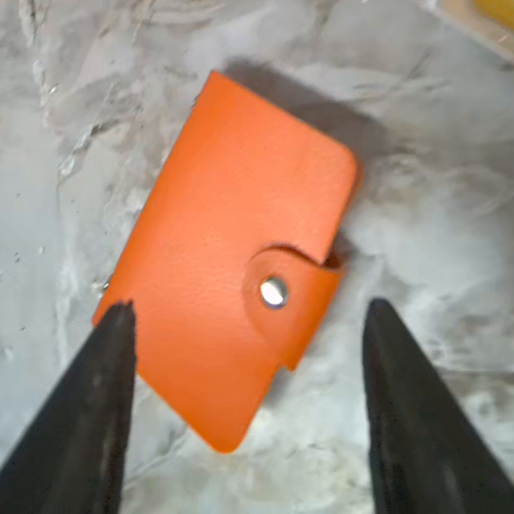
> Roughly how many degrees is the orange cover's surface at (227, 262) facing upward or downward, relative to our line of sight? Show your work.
Normal (right, down, forward): (-0.36, 0.12, -0.93)
Result: 8 degrees downward
